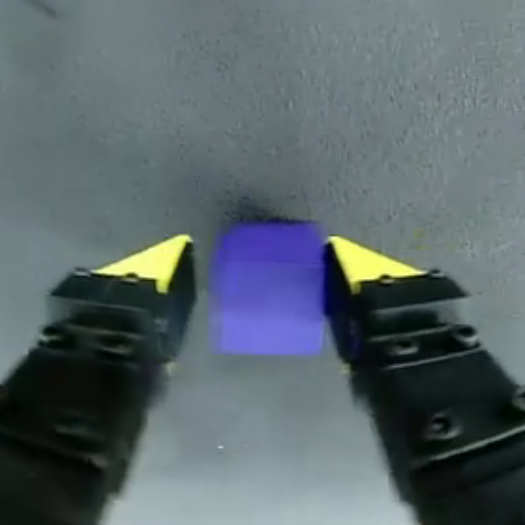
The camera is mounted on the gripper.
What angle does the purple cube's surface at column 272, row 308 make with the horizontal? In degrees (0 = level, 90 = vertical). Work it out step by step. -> Normal (right, down, forward): [0.02, 0.47, -0.88]
Up: [0.00, 0.45, -0.90]
Result: 2°
